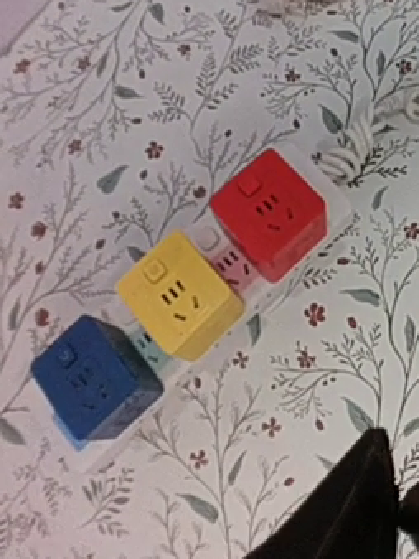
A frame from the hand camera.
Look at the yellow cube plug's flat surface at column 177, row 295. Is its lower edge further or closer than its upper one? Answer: Closer.
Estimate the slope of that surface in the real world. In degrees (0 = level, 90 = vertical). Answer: 3 degrees.
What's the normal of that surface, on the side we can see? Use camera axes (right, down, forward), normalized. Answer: (-0.18, -0.21, -0.96)
